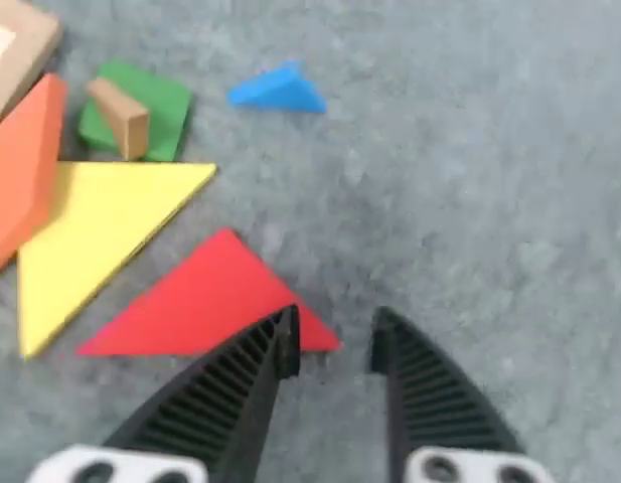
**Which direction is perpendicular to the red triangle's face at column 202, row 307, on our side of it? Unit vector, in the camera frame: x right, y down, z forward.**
[0.33, -0.25, -0.91]

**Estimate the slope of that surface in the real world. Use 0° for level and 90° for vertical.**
2 degrees

